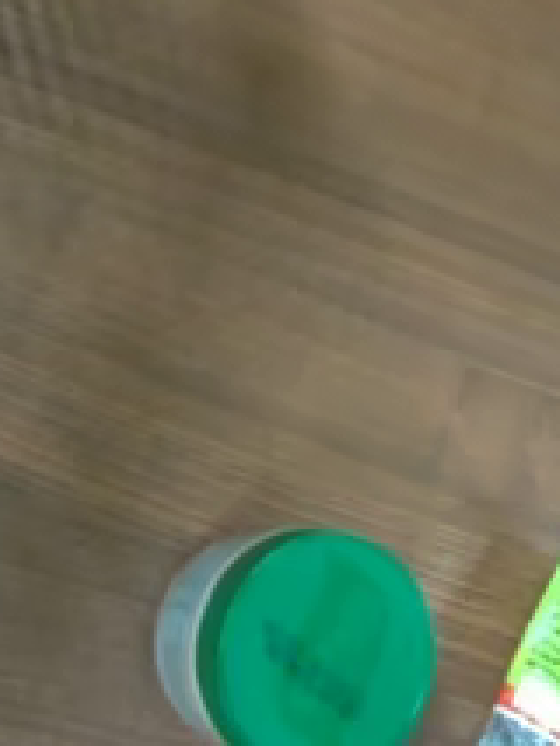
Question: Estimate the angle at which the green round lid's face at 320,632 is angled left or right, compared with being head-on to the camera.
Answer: 18° right

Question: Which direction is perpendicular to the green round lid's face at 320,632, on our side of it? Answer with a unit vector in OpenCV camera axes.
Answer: [0.27, -0.13, -0.95]

